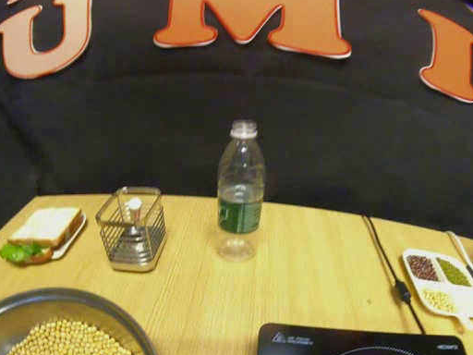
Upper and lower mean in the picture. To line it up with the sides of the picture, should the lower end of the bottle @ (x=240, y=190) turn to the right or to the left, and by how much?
turn it 5 degrees right
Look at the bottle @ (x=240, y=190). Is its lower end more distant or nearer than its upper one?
more distant
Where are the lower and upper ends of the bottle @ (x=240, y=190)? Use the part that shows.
(x=232, y=260) and (x=246, y=120)
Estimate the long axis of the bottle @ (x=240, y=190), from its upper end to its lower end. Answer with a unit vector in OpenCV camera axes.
x=-0.08, y=0.97, z=0.22
